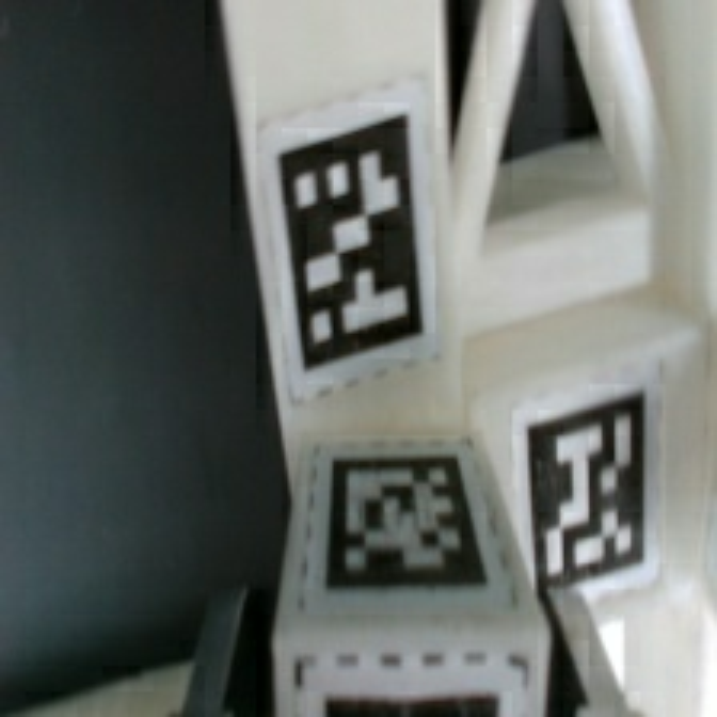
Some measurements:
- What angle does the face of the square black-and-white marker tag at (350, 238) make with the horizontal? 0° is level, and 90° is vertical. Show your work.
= Normal (right, down, forward): x=0.03, y=0.37, z=-0.93
Up: x=0.00, y=0.35, z=-0.94
Result: 2°.
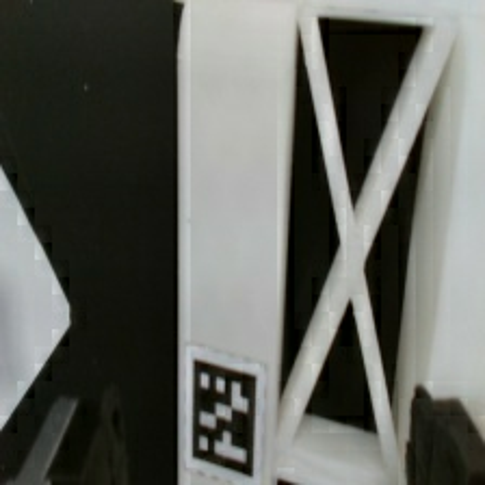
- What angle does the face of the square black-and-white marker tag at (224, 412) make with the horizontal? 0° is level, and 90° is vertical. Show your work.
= Normal (right, down, forward): x=-0.22, y=0.30, z=-0.93
Up: x=-0.21, y=0.30, z=-0.93
Result: 1°.
